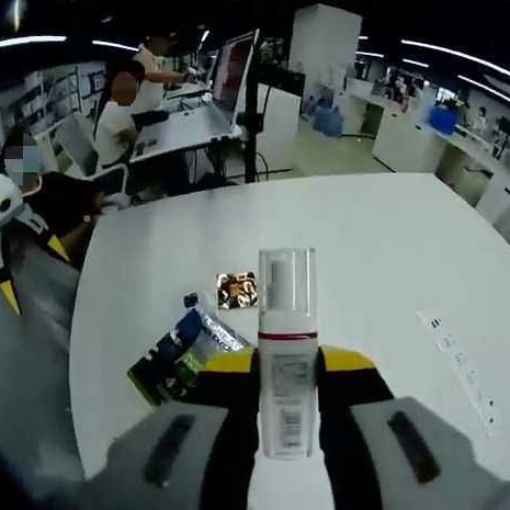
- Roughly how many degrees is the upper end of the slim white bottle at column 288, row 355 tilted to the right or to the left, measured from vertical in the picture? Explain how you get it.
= Ends: upper column 288, row 248; lower column 289, row 459
Result: 0 degrees
